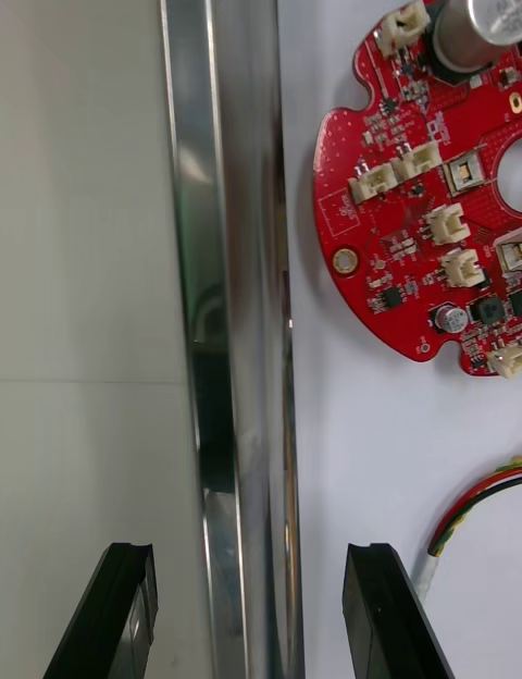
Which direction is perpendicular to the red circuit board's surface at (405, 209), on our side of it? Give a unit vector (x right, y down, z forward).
(0.06, 0.20, -0.98)
